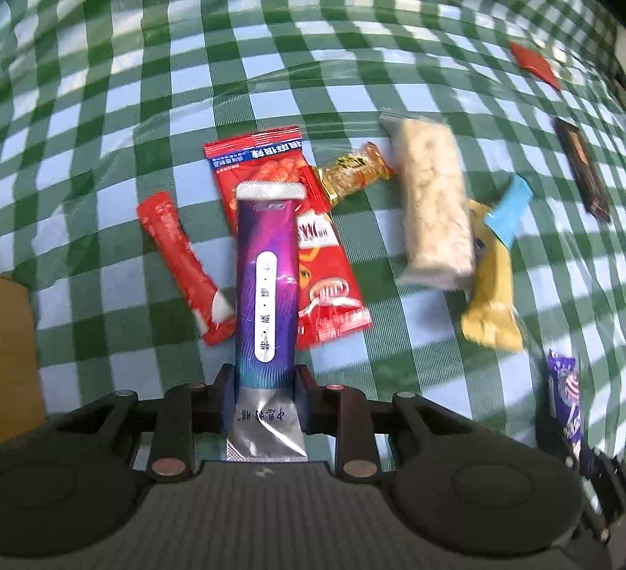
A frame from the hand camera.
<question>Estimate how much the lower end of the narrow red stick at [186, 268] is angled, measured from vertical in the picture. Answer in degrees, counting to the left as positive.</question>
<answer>-30</answer>
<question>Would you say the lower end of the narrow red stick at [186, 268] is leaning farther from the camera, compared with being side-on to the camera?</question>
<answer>No</answer>
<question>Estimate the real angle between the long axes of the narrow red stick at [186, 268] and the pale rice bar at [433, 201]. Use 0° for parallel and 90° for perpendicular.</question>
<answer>36 degrees</answer>
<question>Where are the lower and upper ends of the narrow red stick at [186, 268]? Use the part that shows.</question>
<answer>[227, 338] and [147, 197]</answer>
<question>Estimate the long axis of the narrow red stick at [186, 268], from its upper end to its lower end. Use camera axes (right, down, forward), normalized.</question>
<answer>[0.56, 0.82, -0.14]</answer>
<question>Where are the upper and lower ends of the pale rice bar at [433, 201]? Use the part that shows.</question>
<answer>[418, 112] and [439, 291]</answer>
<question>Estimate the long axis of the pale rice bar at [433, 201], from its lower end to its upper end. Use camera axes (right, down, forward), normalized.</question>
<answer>[0.04, -0.98, 0.18]</answer>
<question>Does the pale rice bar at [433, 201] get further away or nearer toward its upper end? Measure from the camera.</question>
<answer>Further away</answer>
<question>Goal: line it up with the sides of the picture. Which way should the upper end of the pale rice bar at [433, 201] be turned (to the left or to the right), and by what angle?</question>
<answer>Turn it 7 degrees to the right</answer>
